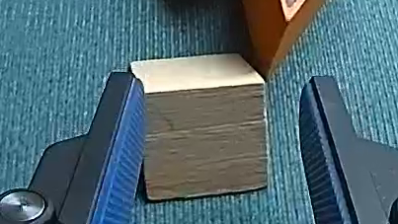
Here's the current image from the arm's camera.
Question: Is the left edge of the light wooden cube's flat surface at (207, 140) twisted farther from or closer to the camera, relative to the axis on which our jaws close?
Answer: Closer.

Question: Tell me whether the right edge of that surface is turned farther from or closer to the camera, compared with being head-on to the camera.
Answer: Farther.

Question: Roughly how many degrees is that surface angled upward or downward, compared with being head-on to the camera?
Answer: 23 degrees down.

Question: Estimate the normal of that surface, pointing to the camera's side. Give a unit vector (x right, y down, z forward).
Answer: x=0.19, y=0.34, z=-0.92

